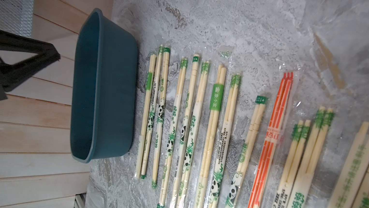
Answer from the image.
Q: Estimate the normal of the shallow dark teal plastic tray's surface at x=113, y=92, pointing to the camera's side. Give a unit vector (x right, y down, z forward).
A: [0.79, 0.00, -0.61]
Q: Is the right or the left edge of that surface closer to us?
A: left
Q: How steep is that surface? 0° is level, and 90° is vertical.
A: 77°
